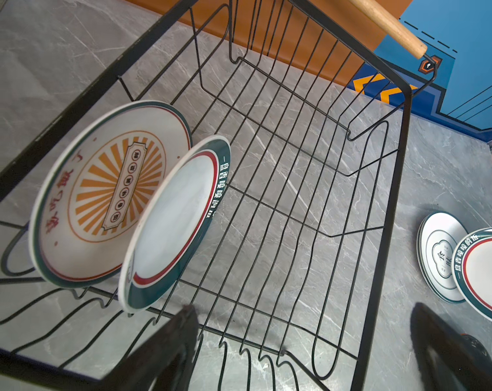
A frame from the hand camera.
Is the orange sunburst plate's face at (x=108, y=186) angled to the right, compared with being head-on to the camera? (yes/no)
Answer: yes
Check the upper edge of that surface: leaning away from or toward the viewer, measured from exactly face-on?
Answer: toward
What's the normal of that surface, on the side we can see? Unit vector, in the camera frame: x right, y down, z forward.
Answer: (0.90, 0.40, -0.19)
